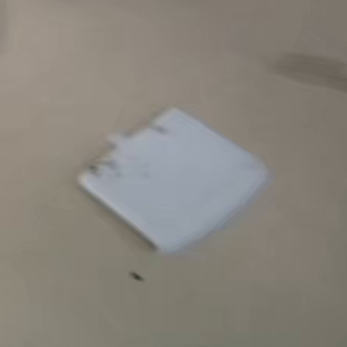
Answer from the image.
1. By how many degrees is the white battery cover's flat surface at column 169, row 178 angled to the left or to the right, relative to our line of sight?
30° to the right
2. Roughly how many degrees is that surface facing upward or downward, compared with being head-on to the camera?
28° upward
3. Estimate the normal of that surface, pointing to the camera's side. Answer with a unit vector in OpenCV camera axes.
(0.46, -0.42, -0.78)
